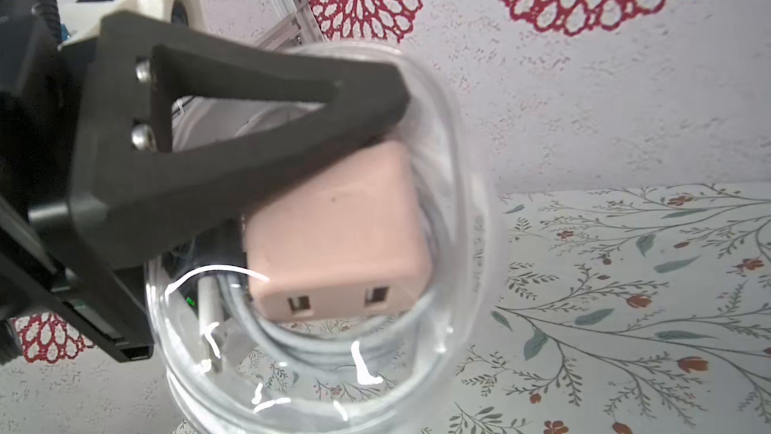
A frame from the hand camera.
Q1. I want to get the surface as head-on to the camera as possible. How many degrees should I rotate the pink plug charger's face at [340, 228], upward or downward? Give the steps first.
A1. Normal (right, down, forward): [0.15, -0.38, -0.91]
Result: turn it down by 21°

